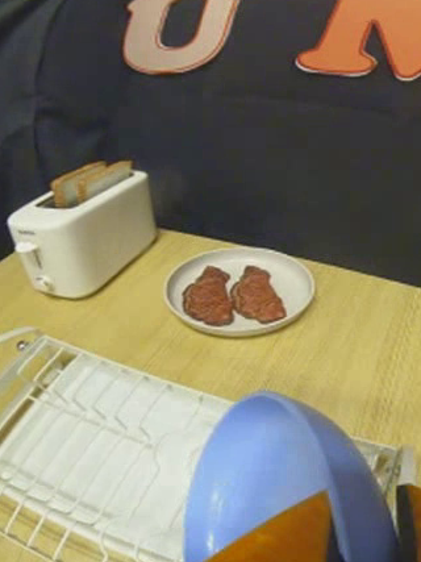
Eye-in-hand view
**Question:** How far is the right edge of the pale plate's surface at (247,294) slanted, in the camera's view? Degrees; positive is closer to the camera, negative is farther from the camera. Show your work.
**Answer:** Normal (right, down, forward): (-0.10, -0.71, -0.70)
Result: 3

